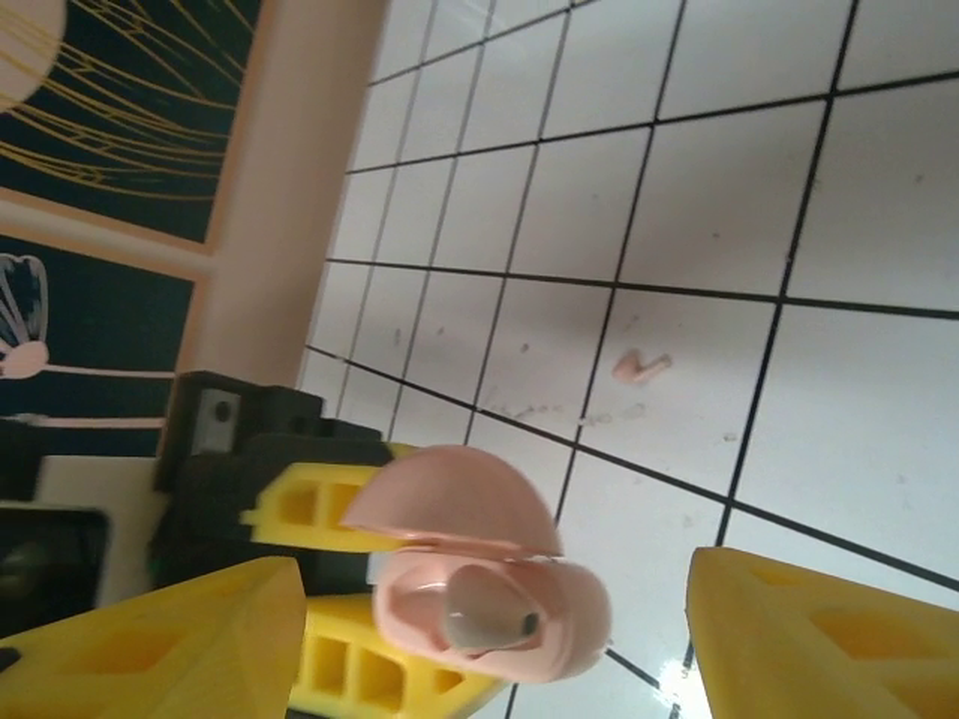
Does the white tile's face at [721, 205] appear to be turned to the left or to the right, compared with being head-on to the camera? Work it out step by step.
Normal (right, down, forward): [-0.74, -0.17, -0.65]
Result: to the left
